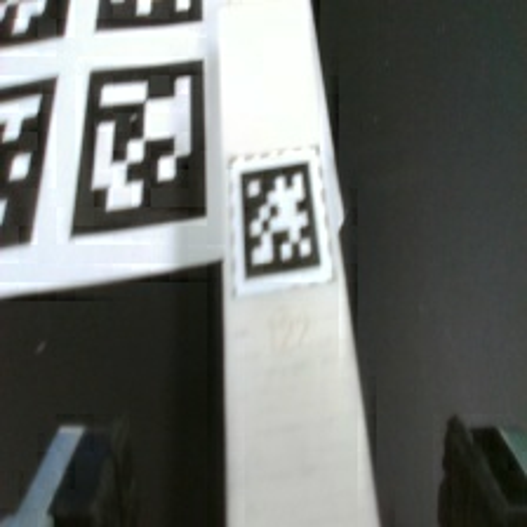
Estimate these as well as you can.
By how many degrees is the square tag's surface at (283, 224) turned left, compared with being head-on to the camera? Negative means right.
-3
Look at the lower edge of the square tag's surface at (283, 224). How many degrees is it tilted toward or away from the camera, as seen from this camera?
37 deg toward.
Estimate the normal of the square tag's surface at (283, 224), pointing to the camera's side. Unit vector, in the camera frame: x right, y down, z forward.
(0.00, -0.55, -0.83)
